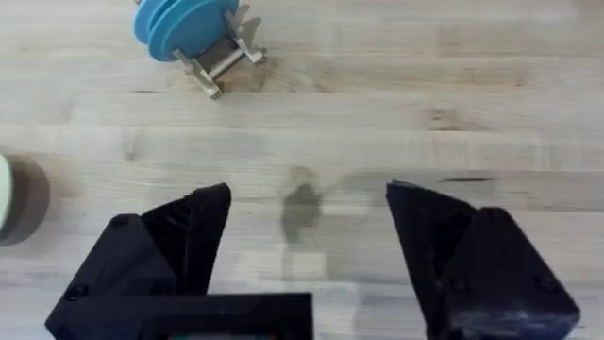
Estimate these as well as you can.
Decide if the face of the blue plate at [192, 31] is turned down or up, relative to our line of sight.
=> Down
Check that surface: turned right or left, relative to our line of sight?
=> Right
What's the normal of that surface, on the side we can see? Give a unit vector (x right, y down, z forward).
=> x=0.61, y=0.79, z=0.03
